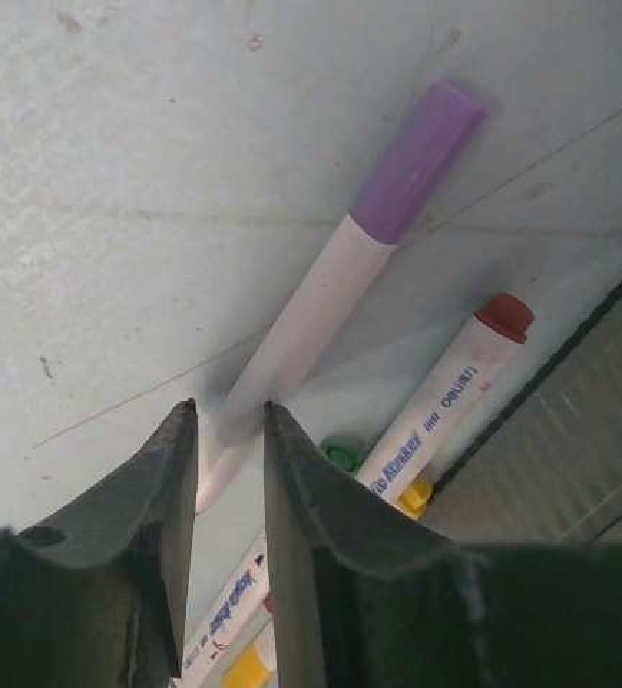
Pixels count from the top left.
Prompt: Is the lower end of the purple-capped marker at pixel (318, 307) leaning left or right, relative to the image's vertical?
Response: Left.

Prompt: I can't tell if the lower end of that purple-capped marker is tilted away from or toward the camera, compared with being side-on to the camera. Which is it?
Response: Away.

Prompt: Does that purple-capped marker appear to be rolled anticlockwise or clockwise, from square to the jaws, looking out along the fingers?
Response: Clockwise.

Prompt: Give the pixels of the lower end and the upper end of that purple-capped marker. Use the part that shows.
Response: (183, 501) and (465, 93)

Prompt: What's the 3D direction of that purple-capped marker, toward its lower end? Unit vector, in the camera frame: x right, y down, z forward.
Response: x=-0.52, y=0.74, z=0.43

